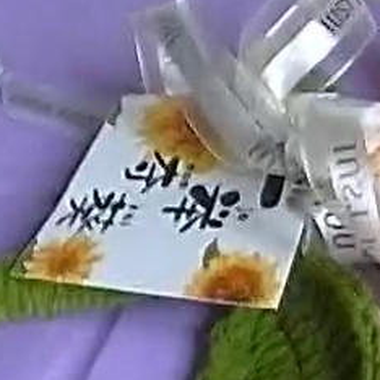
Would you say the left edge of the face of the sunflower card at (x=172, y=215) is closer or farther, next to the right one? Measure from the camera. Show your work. Normal (right, down, forward): x=-0.16, y=-0.79, z=-0.59
Result: Farther.
